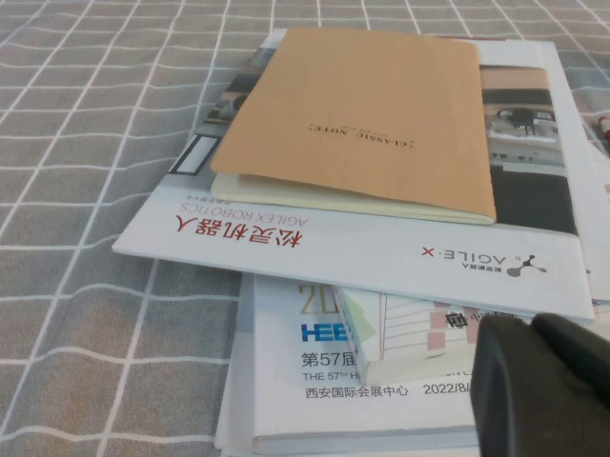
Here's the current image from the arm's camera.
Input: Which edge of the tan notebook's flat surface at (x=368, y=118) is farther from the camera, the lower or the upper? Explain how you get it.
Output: Normal (right, down, forward): [0.06, -0.75, -0.66]
Result: upper
